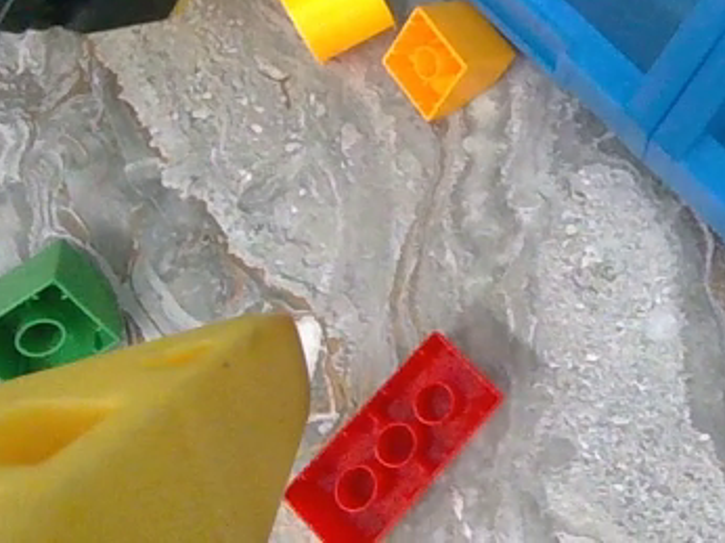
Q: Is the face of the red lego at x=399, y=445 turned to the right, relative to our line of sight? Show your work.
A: Normal (right, down, forward): [-0.22, -0.12, -0.97]
Result: nope
